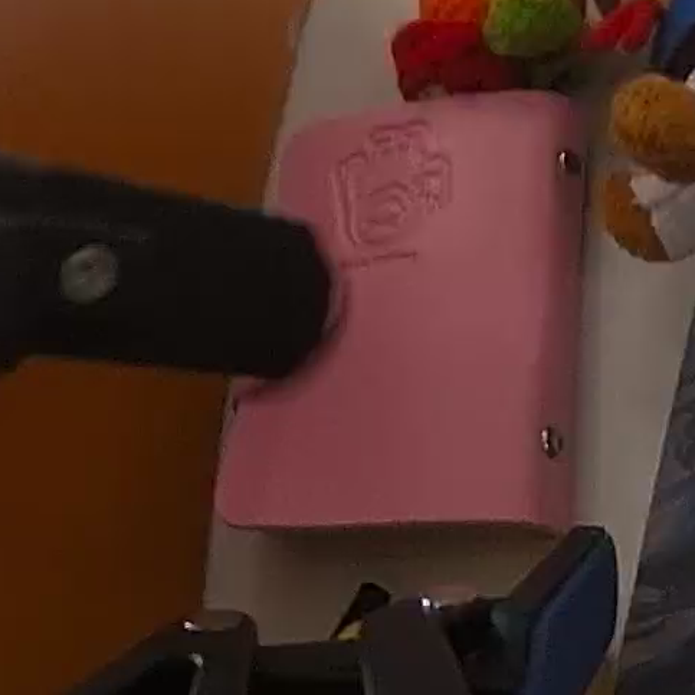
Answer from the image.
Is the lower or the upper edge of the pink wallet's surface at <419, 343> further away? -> The upper edge
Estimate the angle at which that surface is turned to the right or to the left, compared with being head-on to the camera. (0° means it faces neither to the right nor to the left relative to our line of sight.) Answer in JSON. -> {"direction": "left", "degrees": 27}
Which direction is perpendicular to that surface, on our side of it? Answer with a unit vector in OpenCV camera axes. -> [-0.46, -0.43, -0.78]
